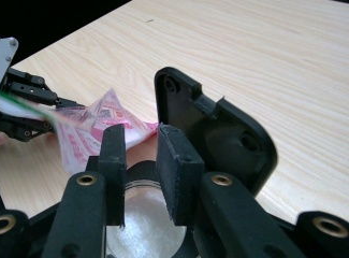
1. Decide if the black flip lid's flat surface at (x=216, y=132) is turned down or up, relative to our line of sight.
down
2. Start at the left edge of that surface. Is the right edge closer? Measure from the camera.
yes
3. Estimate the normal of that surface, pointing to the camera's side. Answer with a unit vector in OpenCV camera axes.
[-0.76, 0.53, -0.38]
